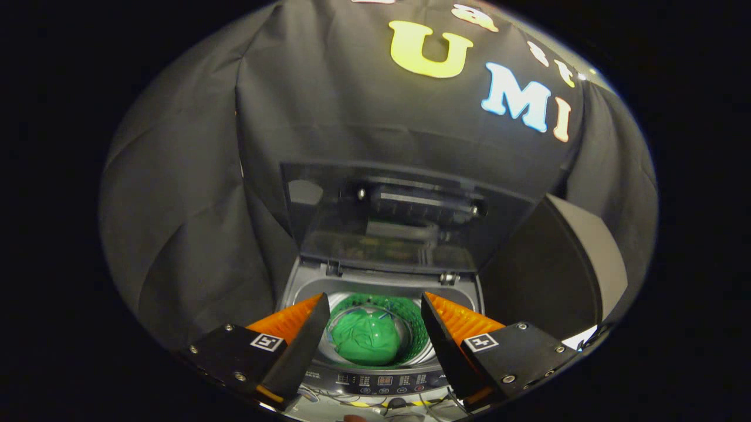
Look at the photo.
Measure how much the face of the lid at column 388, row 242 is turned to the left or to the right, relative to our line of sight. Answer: 0 degrees
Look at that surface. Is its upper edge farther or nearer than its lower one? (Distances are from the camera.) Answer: nearer
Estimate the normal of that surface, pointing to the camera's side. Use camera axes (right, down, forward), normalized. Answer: x=-0.05, y=0.61, z=-0.79
